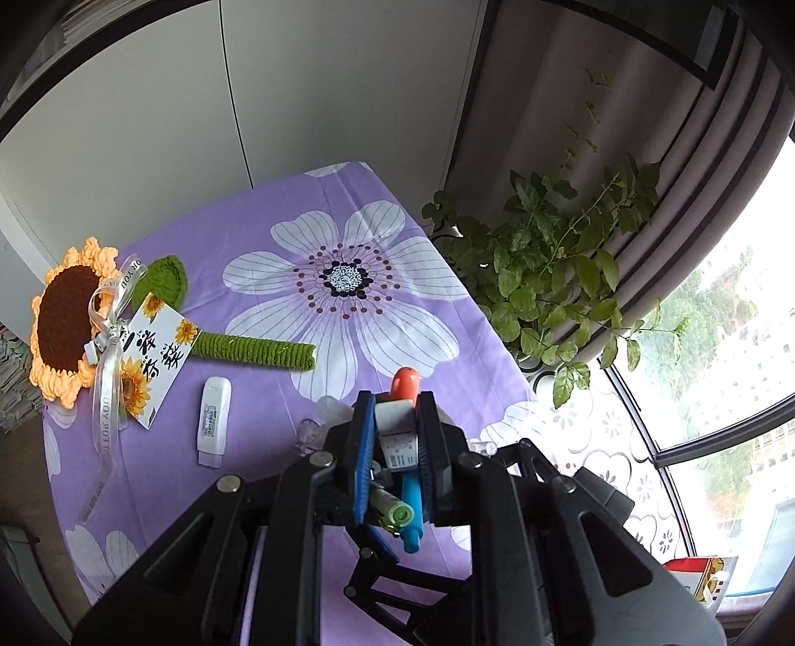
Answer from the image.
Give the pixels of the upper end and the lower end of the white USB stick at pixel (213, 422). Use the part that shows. (220, 376) and (210, 467)
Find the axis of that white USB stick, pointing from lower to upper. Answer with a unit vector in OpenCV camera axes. x=0.03, y=-0.92, z=0.40
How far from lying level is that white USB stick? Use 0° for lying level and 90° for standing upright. 5 deg
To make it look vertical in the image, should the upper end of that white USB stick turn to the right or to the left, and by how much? Turn it left by 6 deg
